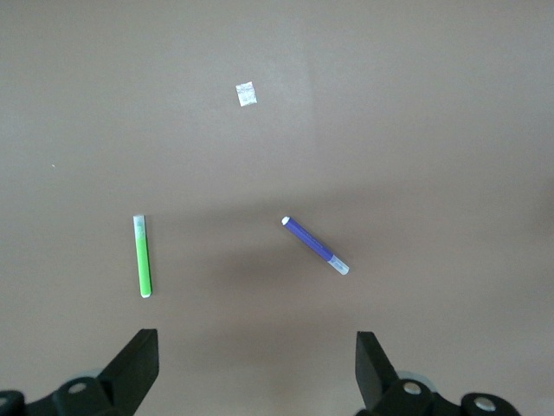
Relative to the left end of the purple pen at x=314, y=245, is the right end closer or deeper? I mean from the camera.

Deeper

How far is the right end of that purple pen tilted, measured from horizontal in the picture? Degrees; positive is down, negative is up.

40

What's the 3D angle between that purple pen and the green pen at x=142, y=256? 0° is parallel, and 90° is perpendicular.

48 degrees

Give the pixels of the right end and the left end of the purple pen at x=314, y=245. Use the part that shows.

x=347, y=272 and x=283, y=218

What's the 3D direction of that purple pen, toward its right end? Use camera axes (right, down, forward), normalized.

x=0.76, y=0.64, z=0.14

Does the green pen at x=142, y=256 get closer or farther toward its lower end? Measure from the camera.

Farther

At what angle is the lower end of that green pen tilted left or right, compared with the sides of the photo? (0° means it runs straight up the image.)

5 degrees right

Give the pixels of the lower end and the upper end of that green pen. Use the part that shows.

x=146, y=297 and x=138, y=215

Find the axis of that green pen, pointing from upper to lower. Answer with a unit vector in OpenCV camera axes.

x=0.02, y=0.99, z=0.15

